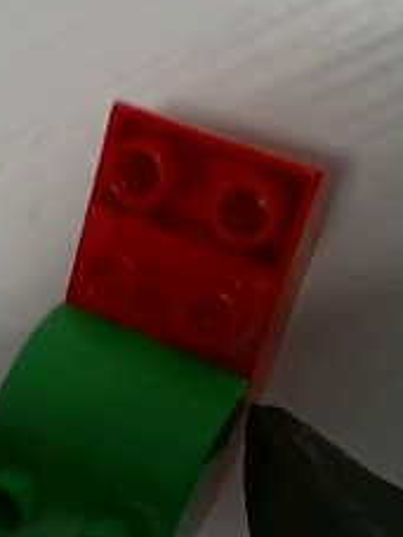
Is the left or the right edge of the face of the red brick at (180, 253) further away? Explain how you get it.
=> Normal (right, down, forward): [-0.26, 0.15, -0.95]
Result: the left edge
